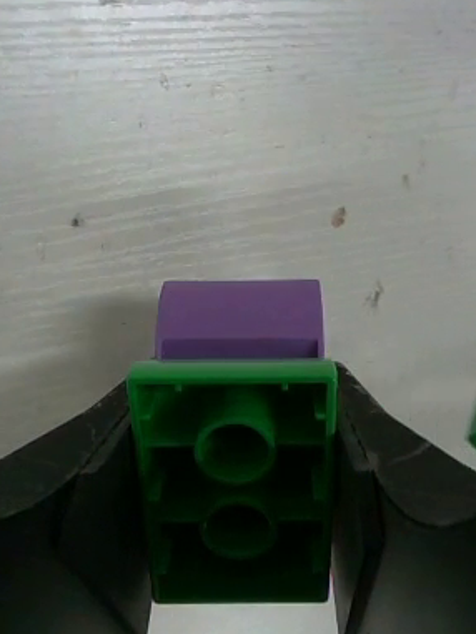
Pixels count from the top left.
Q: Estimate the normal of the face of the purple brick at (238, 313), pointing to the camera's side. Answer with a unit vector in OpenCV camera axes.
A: x=-0.02, y=-0.62, z=-0.79
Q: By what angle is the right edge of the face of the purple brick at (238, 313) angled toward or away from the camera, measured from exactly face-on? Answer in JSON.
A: {"direction": "toward", "degrees": 1}
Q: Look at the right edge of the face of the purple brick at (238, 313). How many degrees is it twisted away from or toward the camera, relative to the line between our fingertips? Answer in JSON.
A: {"direction": "away", "degrees": 2}
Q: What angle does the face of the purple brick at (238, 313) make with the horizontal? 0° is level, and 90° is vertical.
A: 55 deg
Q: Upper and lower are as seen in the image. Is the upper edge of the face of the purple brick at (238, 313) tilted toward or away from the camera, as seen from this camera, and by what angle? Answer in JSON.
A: {"direction": "away", "degrees": 38}
